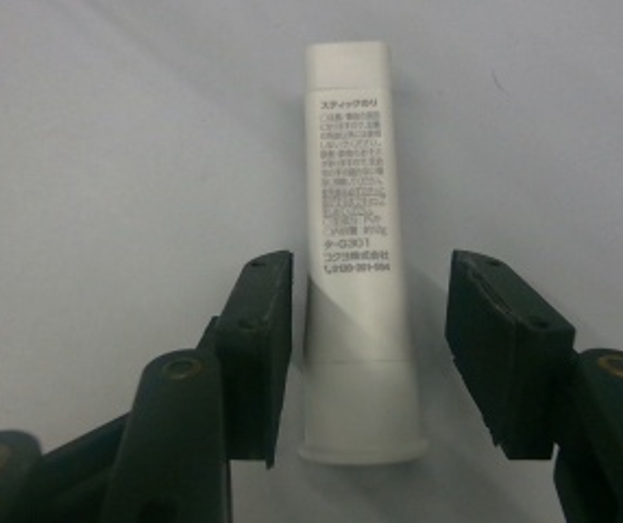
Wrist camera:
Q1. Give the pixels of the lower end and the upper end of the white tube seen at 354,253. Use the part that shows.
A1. 366,461 and 342,42

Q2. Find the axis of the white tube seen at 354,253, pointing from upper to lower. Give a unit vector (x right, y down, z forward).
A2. [0.04, 0.98, -0.19]

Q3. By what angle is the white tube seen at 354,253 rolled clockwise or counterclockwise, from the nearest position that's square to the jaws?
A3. 3 deg CCW

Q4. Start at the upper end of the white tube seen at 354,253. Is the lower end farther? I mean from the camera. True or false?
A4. false

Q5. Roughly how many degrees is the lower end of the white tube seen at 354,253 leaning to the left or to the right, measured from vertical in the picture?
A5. 3 deg right

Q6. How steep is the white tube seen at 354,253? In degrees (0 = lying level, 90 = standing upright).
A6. 1 deg

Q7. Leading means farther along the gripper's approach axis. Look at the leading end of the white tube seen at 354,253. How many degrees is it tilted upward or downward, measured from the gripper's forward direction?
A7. 61 deg up

